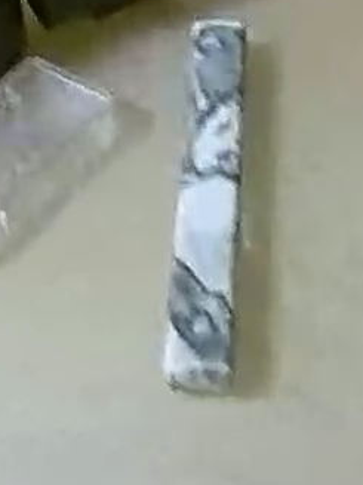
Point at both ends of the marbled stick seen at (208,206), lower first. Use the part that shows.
(194,394) and (220,18)
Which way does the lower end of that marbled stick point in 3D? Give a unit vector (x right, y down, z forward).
(-0.07, 0.79, -0.61)
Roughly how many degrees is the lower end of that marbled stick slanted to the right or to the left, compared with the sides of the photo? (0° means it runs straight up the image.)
Left by 4 degrees.
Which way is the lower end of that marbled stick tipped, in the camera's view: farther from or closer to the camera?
Closer.
